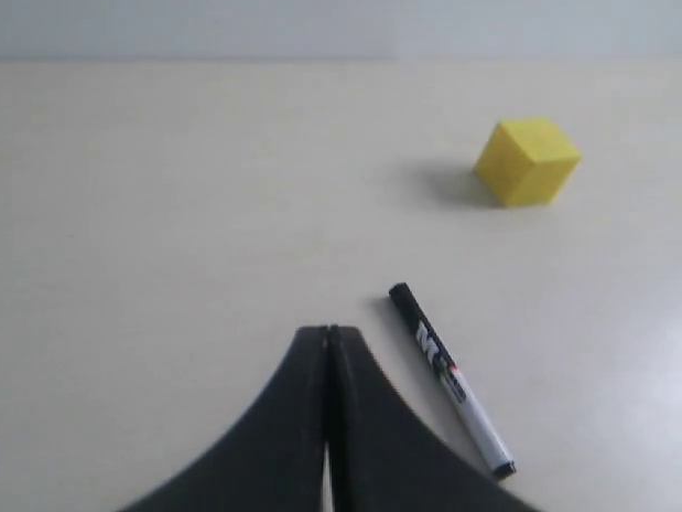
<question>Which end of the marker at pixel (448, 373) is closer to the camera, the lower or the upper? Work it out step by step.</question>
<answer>Ends: upper (395, 284); lower (508, 475)
Axis, lower to upper (right, down, forward): (-0.39, -0.74, 0.55)
Result: lower</answer>
